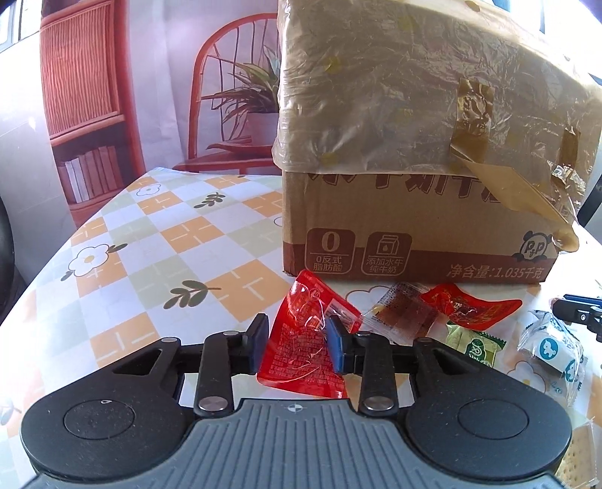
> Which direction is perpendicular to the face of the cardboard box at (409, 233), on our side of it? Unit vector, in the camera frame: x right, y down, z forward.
x=-0.04, y=0.58, z=-0.82
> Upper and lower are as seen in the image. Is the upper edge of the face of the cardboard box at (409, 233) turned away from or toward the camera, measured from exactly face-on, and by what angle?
34 deg toward
